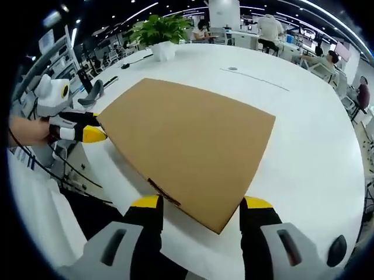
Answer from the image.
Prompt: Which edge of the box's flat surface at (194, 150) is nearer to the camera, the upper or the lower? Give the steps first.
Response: Normal (right, down, forward): x=-0.16, y=-0.58, z=-0.80
Result: The lower edge

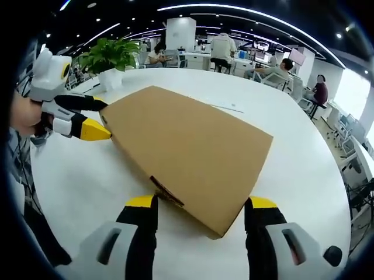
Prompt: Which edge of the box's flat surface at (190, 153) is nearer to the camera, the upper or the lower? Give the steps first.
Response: Normal (right, down, forward): x=0.02, y=-0.70, z=-0.72
Result: The lower edge

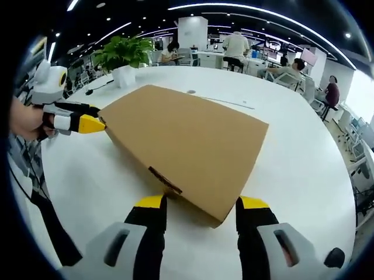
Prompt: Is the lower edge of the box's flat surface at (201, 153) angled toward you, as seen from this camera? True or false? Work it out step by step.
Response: Normal (right, down, forward): x=-0.09, y=-0.71, z=-0.70
Result: True

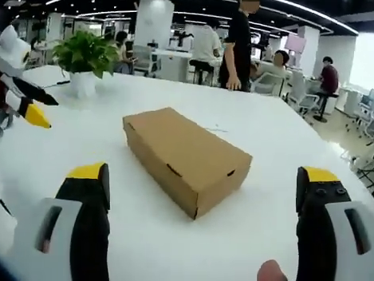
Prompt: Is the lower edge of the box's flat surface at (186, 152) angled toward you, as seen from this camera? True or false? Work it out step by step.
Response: Normal (right, down, forward): x=0.09, y=-0.84, z=-0.54
Result: True

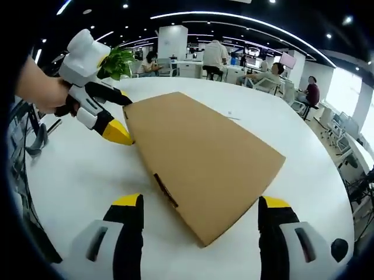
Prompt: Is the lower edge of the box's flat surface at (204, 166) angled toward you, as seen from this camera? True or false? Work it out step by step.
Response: Normal (right, down, forward): x=0.00, y=-0.77, z=-0.63
Result: True

